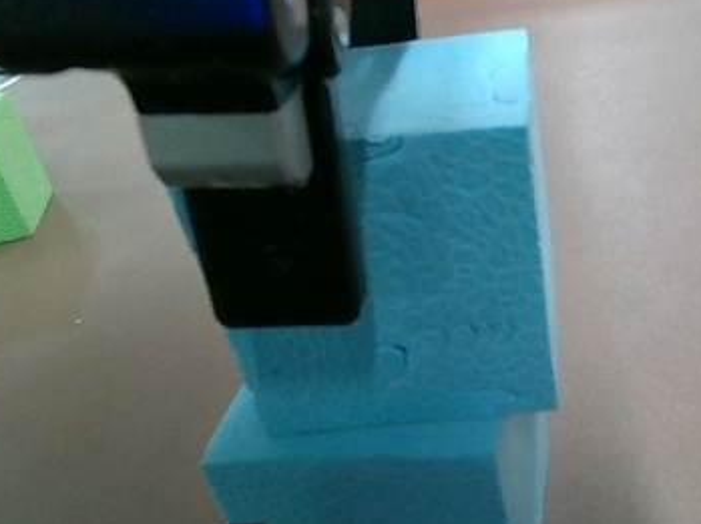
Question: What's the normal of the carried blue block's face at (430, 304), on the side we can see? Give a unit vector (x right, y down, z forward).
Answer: x=-0.23, y=0.51, z=-0.83

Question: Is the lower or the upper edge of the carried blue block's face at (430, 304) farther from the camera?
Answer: the lower edge

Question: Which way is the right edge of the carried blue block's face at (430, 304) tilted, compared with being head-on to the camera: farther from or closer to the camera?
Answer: closer to the camera

